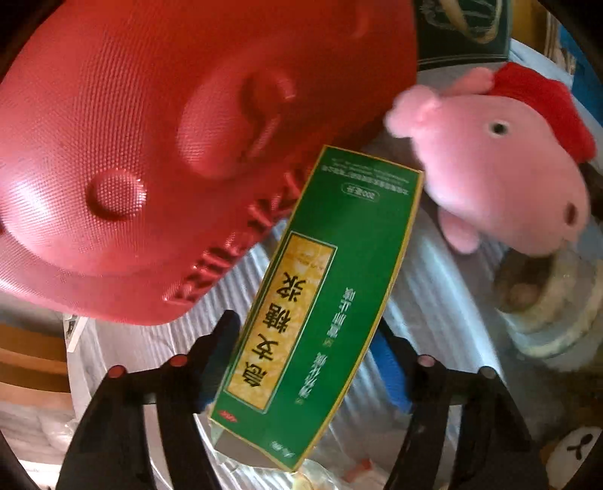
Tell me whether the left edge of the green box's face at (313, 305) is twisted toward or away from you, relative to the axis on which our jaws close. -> away
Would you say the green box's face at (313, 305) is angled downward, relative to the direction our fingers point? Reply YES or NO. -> NO
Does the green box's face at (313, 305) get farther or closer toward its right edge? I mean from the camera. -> closer
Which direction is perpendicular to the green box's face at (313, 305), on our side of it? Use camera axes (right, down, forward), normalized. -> [-0.21, -0.25, -0.95]
